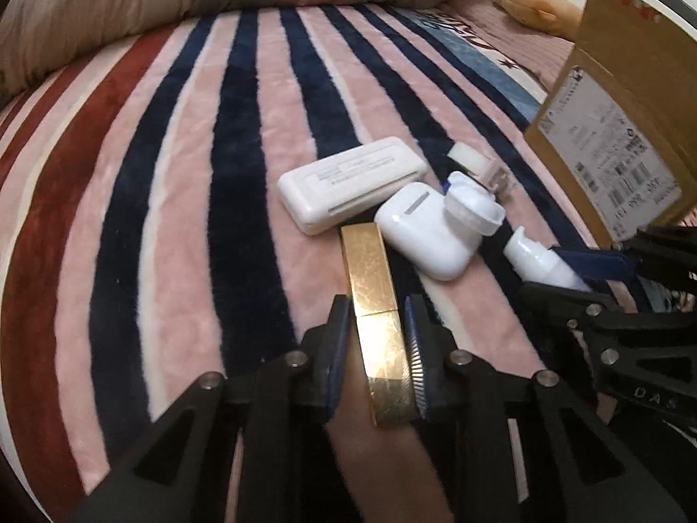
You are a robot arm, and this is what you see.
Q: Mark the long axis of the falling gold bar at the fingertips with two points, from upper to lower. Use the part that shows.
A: (359, 223) and (399, 424)
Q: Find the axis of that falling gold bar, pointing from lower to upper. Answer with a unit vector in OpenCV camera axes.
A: x=-0.14, y=-0.90, z=0.41
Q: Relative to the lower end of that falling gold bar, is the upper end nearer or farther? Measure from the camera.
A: Farther.
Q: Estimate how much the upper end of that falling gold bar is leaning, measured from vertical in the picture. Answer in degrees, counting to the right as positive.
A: -11
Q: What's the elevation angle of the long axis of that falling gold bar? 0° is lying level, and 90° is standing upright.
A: 3°.
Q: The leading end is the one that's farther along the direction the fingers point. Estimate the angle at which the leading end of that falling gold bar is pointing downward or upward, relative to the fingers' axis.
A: 44° up.
